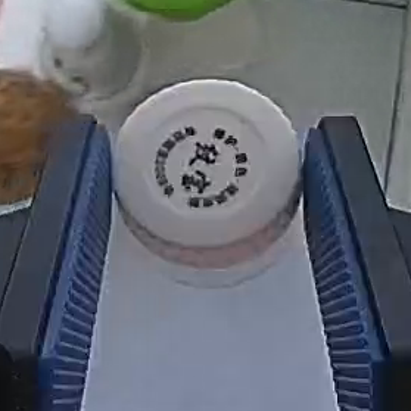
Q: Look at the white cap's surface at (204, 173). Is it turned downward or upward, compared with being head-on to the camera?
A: Upward.
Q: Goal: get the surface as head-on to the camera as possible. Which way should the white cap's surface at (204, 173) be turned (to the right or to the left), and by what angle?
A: Turn it to the right by 6 degrees.
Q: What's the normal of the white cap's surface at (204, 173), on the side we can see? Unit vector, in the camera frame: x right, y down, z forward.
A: (-0.09, -0.35, -0.93)
